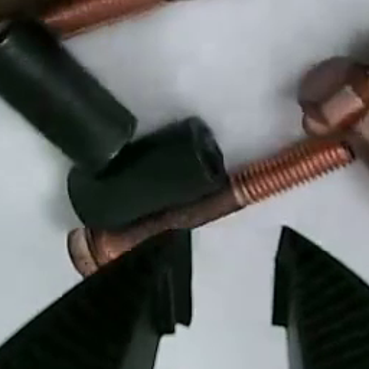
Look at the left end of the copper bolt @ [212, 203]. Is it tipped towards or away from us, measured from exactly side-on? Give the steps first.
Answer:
Ends: left [72, 263]; right [348, 144]
Axis, right to left (right, down, forward): [-0.89, 0.39, 0.25]
Result: Away.
